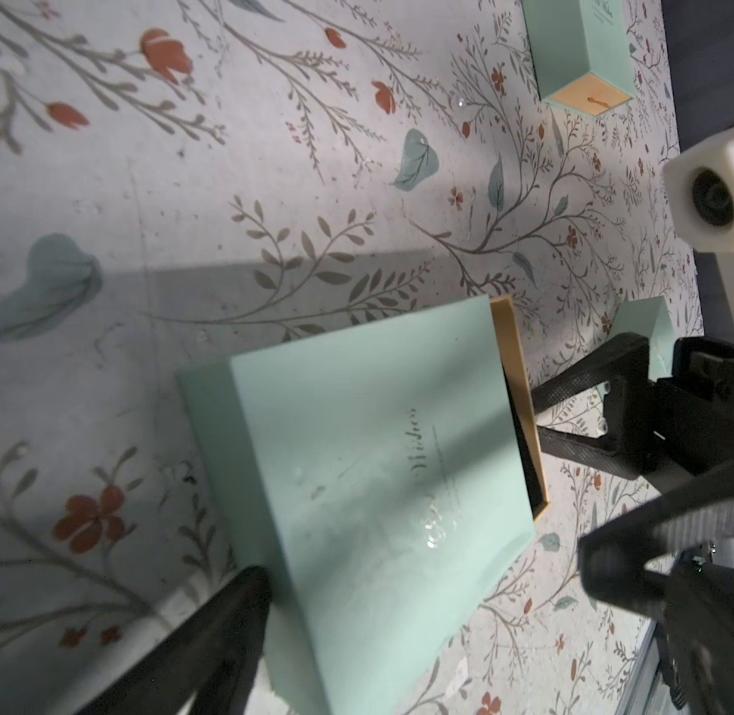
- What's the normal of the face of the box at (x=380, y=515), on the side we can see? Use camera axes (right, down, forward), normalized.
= (0.57, -0.10, -0.82)
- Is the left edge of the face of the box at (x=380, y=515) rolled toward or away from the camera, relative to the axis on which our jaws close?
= toward the camera
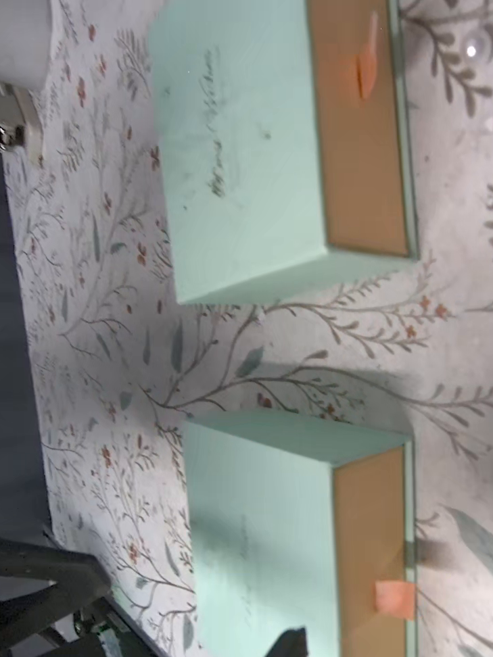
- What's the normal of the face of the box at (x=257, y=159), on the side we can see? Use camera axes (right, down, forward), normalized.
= (-0.87, 0.03, -0.49)
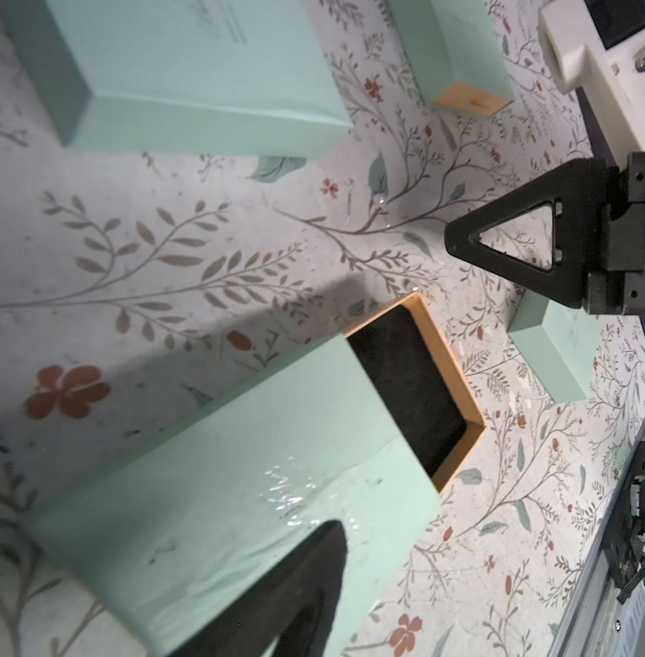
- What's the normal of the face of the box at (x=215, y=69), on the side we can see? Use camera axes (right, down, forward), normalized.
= (0.47, -0.22, -0.86)
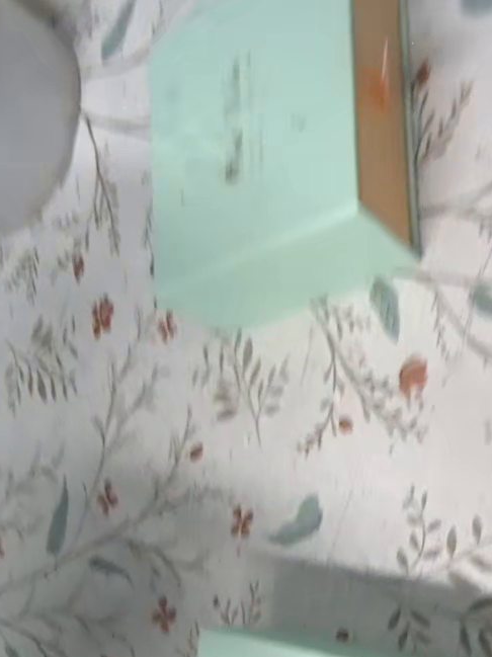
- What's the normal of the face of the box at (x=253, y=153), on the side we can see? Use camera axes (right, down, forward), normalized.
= (-0.70, -0.30, -0.65)
